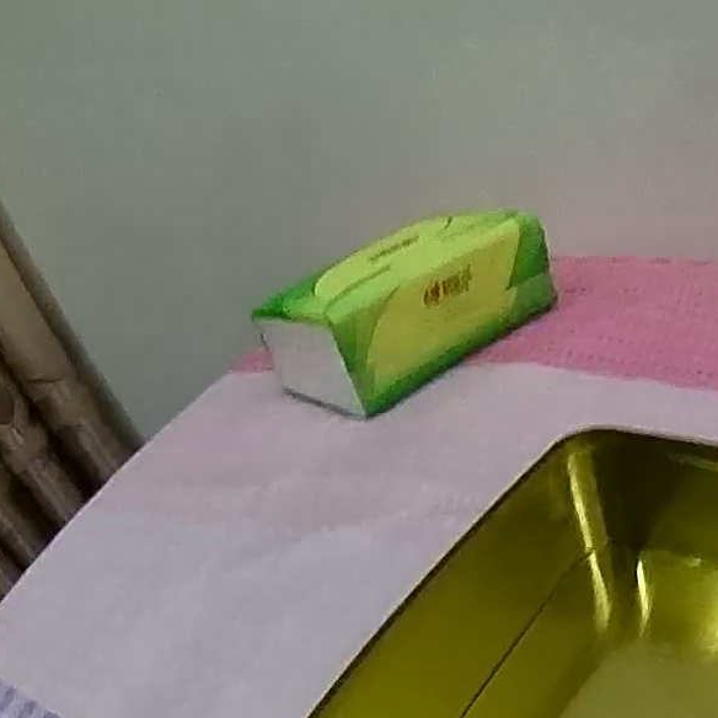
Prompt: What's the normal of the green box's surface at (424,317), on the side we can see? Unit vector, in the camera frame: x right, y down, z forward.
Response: x=0.39, y=-0.02, z=-0.92

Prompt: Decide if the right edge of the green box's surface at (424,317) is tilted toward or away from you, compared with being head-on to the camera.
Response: away

